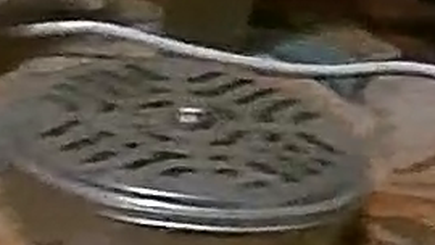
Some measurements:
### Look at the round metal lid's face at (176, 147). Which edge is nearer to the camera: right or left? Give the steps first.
Normal (right, down, forward): x=0.18, y=-0.89, z=-0.42
Result: The left edge.

